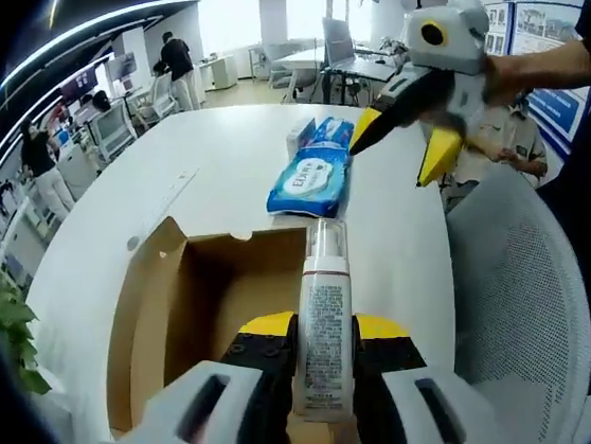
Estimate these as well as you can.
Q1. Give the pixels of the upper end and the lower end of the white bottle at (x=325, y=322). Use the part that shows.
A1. (x=328, y=219) and (x=322, y=422)

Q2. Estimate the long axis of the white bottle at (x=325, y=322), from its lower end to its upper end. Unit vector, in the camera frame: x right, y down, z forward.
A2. x=0.12, y=-0.73, z=0.68

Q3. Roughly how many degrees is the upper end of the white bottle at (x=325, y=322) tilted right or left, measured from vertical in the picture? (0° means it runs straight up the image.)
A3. 2° right

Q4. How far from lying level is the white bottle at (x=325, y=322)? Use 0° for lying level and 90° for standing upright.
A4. 3°

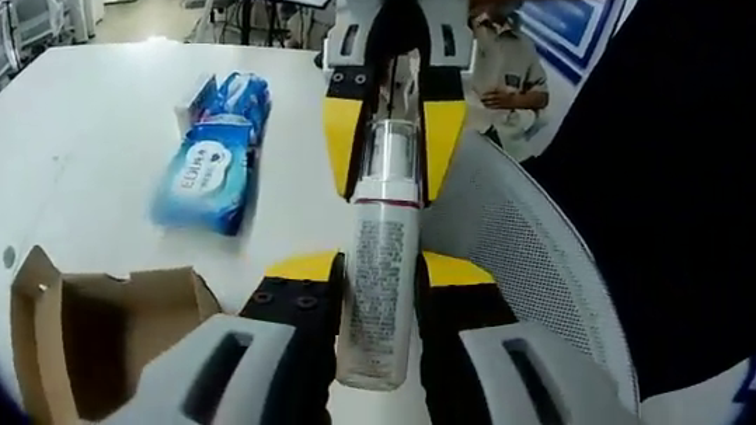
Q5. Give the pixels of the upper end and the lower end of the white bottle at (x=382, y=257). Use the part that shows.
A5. (x=393, y=120) and (x=368, y=389)

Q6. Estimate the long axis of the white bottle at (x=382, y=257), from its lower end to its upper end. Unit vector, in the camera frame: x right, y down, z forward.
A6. x=0.09, y=-0.95, z=0.31

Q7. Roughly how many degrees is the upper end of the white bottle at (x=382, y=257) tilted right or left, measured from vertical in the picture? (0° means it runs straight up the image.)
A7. 5° right

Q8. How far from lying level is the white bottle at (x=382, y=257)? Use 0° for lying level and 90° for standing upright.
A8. 18°

